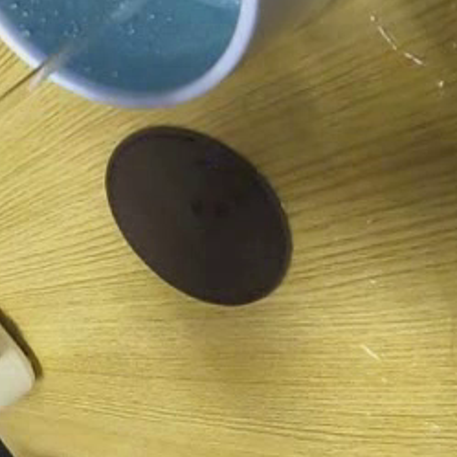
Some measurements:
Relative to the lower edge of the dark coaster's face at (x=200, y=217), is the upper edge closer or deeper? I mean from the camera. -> closer
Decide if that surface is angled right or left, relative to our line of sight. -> left
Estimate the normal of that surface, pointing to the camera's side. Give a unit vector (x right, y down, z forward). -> [-0.45, 0.51, -0.73]
